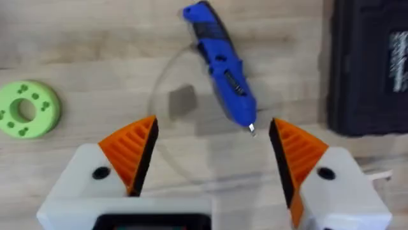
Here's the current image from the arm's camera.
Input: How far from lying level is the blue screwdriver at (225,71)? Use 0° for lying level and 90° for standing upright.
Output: 3 degrees.
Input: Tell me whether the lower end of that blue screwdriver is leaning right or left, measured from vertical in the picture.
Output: Right.
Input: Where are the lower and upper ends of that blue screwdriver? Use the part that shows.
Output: (251,136) and (198,1)
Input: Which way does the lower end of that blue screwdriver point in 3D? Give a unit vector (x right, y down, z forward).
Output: (0.38, 0.92, 0.12)
